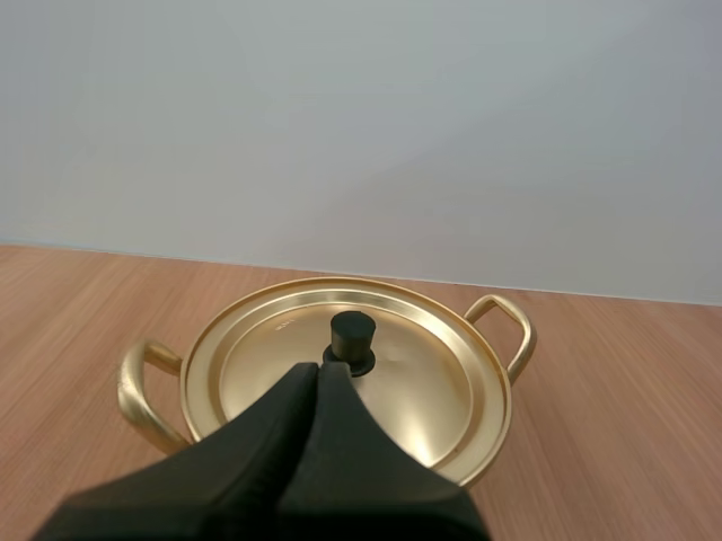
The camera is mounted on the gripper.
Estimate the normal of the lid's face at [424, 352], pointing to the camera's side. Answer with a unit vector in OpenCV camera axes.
x=0.11, y=-0.87, z=-0.48

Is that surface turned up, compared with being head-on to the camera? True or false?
True.

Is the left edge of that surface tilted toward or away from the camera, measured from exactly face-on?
Toward the camera.

